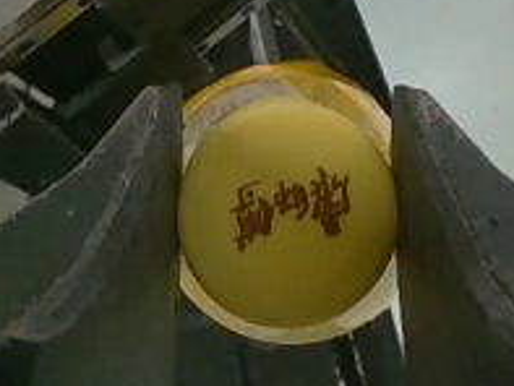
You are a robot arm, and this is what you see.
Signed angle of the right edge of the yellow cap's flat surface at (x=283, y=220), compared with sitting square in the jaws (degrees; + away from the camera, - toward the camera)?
1
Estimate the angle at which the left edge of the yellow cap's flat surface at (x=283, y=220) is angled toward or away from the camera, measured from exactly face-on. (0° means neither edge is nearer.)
Away from the camera by 1°.
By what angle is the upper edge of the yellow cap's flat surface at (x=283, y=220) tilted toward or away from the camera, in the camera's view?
Toward the camera by 9°.
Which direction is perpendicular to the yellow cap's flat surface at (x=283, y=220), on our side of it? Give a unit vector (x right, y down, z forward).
(-0.04, 0.14, -0.99)
